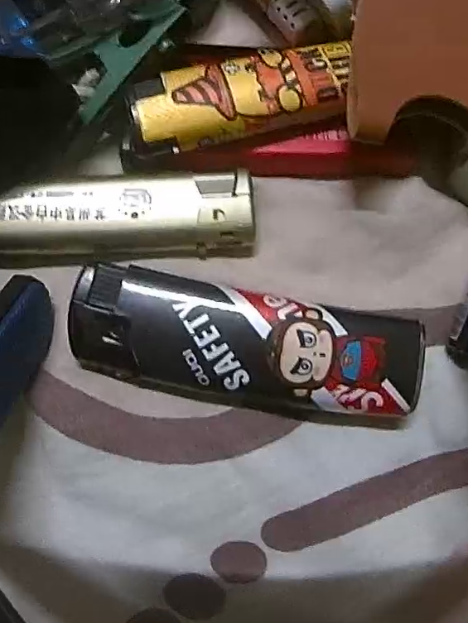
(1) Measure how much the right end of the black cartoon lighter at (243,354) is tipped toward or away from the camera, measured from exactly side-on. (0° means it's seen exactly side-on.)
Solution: 6° away from the camera.
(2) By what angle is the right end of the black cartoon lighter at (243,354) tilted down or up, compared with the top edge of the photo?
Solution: 12° down.
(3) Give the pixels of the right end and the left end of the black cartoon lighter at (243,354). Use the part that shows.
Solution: (422,381) and (67,308)
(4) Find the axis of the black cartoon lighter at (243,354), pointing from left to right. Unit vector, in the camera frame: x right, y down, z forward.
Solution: x=0.97, y=0.22, z=0.05
